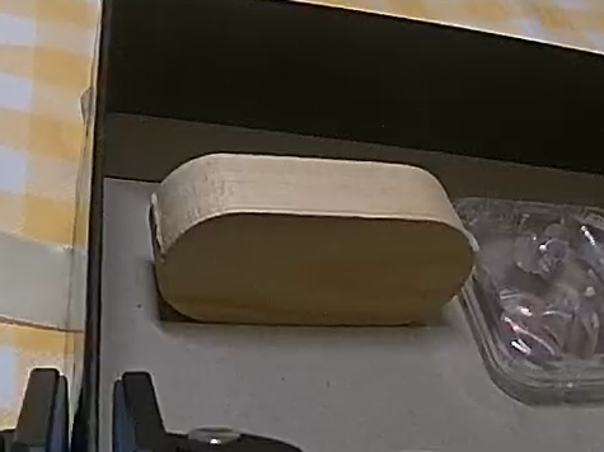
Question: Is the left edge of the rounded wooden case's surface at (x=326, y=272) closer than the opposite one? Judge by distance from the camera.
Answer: Yep

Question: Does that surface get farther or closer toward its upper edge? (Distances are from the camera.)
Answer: Closer

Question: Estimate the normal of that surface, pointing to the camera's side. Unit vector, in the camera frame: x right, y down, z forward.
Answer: (0.23, 0.62, -0.75)

